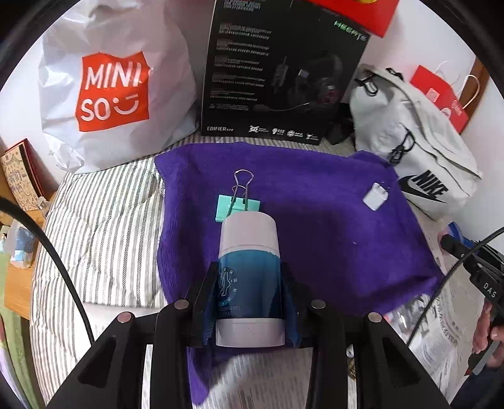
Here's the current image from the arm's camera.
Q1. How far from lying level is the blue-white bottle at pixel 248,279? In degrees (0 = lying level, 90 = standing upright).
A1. 2°

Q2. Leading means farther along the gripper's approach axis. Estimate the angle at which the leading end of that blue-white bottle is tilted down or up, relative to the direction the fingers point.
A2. 45° up

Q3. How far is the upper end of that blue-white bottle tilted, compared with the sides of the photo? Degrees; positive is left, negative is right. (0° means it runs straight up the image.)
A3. 3

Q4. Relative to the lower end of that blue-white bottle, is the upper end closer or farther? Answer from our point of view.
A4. farther

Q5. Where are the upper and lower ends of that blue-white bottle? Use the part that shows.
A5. 245,211 and 252,347

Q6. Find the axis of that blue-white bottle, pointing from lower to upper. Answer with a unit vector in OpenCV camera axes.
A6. (-0.06, -0.83, 0.55)

